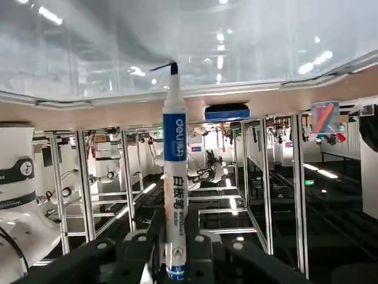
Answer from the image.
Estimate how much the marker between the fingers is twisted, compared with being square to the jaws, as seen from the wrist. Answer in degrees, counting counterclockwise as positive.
0
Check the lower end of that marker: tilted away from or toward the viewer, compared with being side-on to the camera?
away
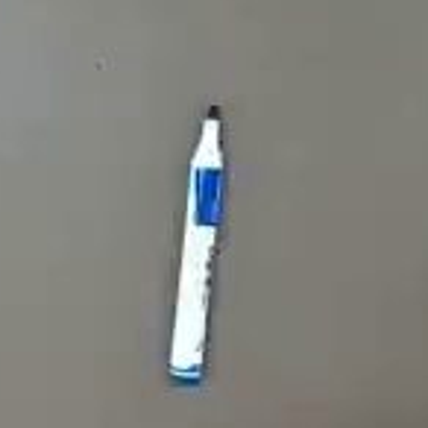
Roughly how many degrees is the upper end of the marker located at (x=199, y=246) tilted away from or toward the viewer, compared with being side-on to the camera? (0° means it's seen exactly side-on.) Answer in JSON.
{"direction": "toward", "degrees": 1}
